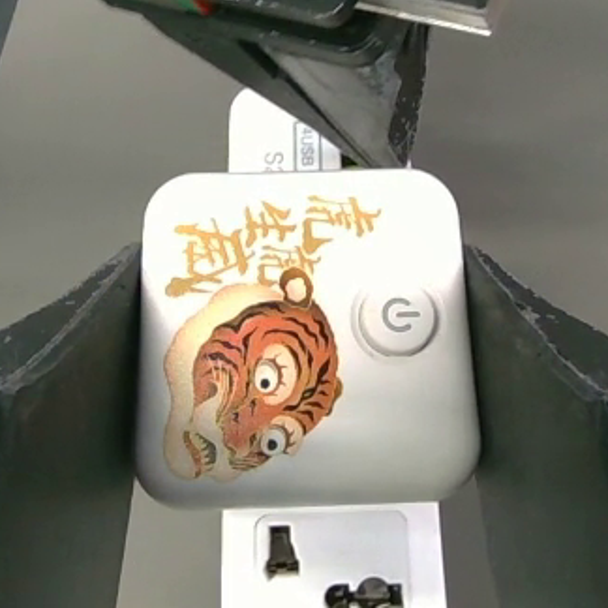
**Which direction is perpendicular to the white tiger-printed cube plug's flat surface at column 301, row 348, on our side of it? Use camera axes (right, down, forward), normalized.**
x=0.03, y=-0.19, z=-0.98

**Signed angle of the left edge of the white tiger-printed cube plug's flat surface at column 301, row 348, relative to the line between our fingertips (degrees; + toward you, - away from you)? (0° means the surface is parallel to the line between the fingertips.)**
2

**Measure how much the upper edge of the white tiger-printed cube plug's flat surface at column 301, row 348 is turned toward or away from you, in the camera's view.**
7 degrees away.

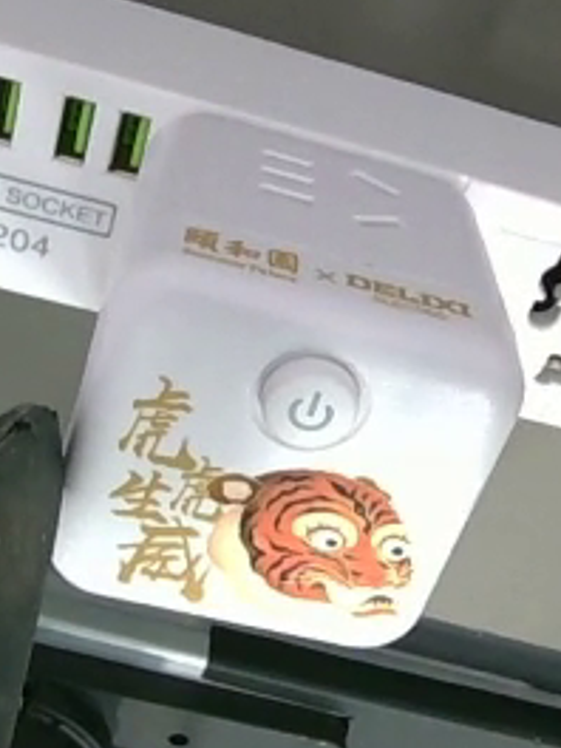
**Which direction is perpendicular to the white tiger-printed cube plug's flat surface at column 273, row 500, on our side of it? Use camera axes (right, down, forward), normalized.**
x=0.01, y=0.49, z=-0.87

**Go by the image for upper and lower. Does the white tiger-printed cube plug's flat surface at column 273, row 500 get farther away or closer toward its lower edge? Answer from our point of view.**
Farther away.

